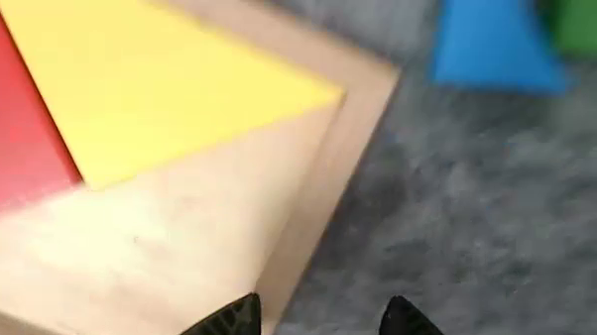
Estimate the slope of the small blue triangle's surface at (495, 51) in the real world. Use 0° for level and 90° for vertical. 4°
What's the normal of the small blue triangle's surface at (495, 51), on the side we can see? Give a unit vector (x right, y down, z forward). [0.03, 0.20, -0.98]
